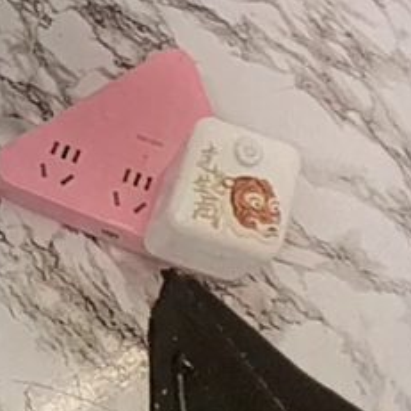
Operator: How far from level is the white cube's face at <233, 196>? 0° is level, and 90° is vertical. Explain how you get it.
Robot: Normal (right, down, forward): (0.28, -0.27, -0.92)
Up: (0.34, -0.46, -0.82)
Result: 13 degrees
